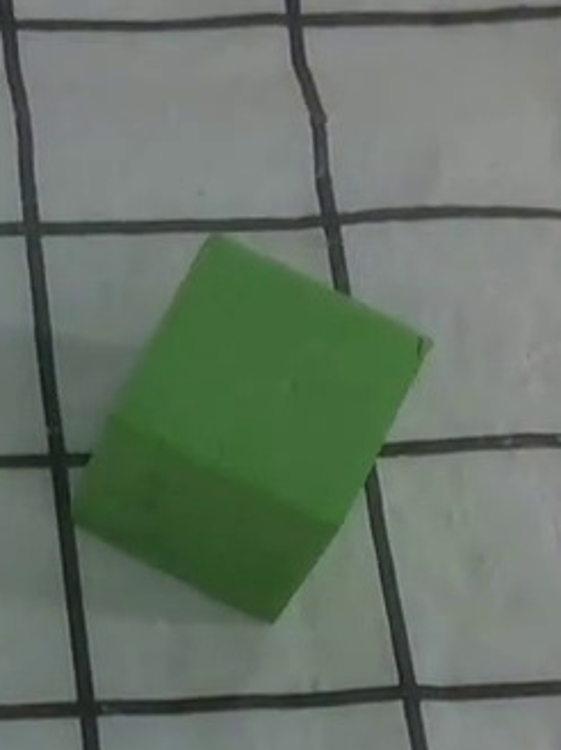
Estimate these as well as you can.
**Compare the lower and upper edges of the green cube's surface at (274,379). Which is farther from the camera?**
upper

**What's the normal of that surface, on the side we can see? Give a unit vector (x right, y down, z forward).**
[0.26, -0.47, -0.84]

